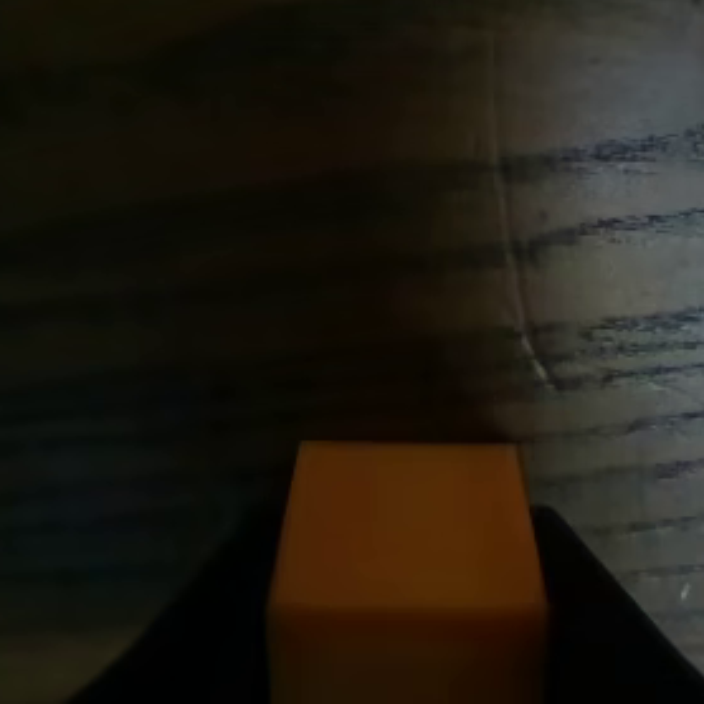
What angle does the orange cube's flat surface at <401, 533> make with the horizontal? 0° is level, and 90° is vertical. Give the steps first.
Normal (right, down, forward): x=0.01, y=-0.86, z=-0.51
Up: x=0.00, y=0.44, z=-0.90
Result: 85 degrees
